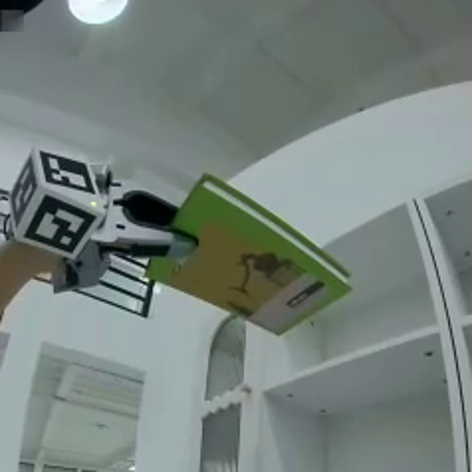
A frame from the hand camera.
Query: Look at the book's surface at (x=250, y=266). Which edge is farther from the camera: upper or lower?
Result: Lower
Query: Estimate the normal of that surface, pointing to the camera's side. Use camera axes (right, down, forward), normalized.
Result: (-0.04, 0.59, -0.81)
